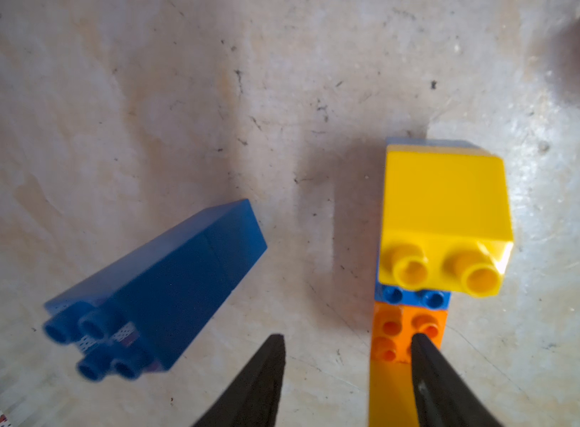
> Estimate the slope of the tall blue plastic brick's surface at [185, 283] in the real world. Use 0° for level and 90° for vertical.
89°
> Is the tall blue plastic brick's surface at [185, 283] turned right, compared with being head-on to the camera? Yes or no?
yes
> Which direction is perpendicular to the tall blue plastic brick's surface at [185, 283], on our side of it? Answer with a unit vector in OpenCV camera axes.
(0.88, -0.17, -0.44)
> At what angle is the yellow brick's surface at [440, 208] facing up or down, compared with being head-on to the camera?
28° up
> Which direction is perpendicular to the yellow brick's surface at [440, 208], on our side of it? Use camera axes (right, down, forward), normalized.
(-0.25, -0.43, -0.87)
